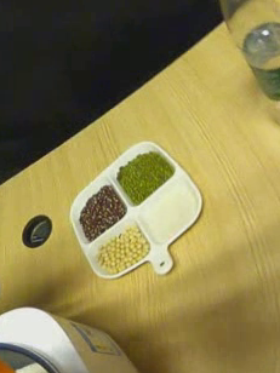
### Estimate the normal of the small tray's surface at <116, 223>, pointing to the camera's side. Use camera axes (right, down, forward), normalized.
x=-0.50, y=-0.40, z=-0.77

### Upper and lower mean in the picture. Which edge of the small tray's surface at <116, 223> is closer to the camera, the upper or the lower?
the lower edge

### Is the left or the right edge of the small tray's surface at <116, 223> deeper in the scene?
the left edge

